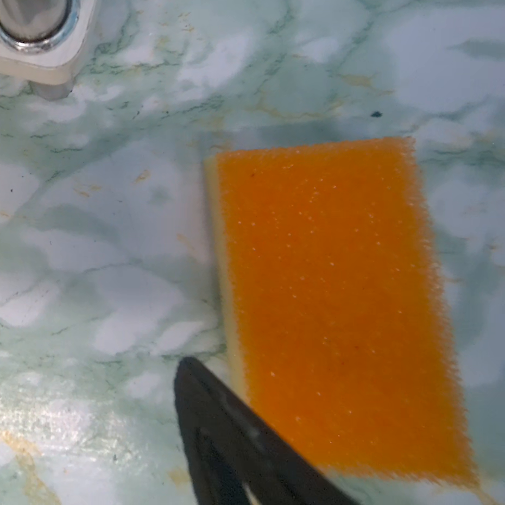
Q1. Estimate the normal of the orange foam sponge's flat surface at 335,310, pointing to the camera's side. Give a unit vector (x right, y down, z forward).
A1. x=0.34, y=0.03, z=-0.94

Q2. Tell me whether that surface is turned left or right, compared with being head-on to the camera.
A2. Right

